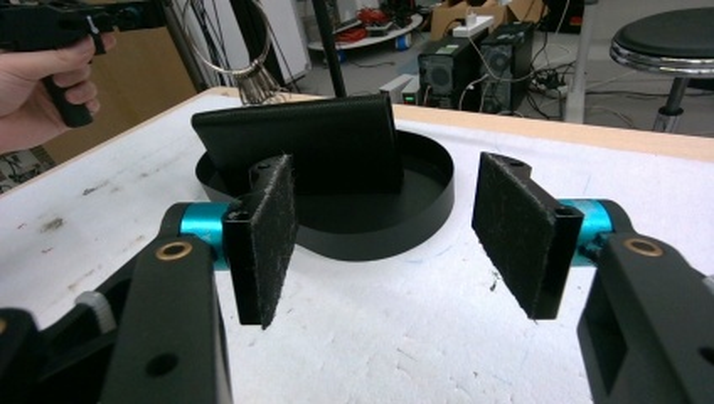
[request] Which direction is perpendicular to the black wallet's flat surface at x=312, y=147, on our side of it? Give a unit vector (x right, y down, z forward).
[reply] (-0.21, 0.65, -0.73)
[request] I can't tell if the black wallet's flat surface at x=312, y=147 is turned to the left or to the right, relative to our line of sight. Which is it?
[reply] Left
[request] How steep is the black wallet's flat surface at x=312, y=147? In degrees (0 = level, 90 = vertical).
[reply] 88°
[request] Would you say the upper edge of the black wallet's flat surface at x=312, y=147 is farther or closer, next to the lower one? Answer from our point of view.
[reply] Closer
